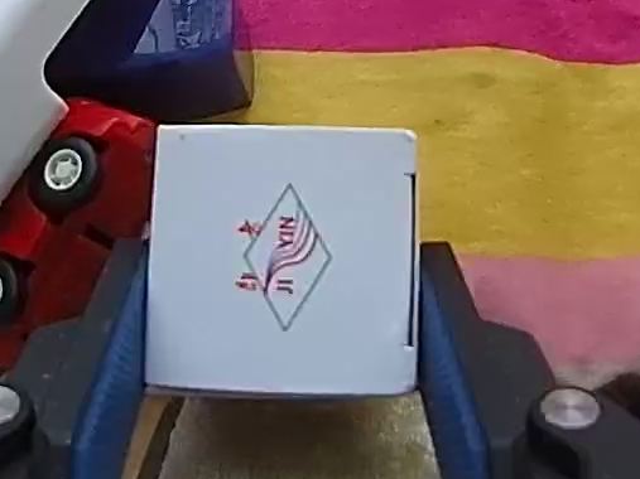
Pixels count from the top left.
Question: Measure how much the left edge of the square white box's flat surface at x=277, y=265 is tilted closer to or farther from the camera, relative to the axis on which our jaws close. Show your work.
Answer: Normal (right, down, forward): x=-0.02, y=-0.15, z=-0.99
Line between the fingertips: x=1.00, y=0.00, z=0.05
Result: 4 deg farther from the camera

